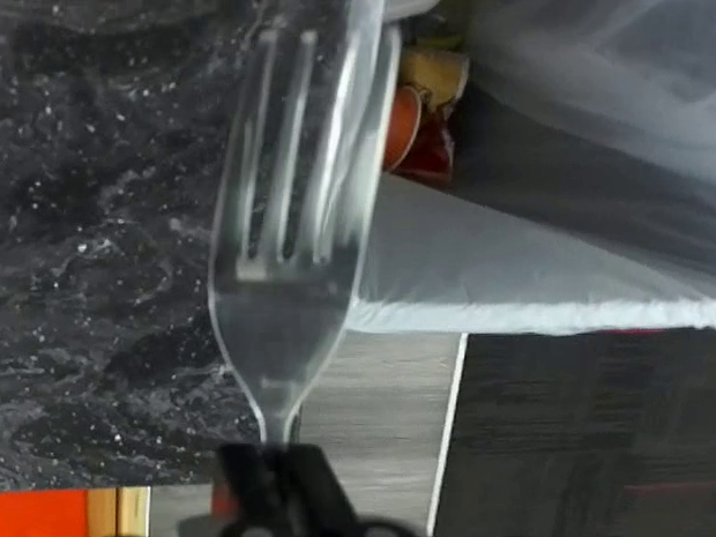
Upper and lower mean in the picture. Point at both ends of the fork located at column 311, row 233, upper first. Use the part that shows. column 389, row 2 and column 243, row 435
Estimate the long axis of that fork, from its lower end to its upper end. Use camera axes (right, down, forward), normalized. (0.27, -0.91, 0.32)
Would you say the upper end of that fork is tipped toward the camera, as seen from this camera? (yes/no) no
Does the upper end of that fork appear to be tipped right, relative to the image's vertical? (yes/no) yes
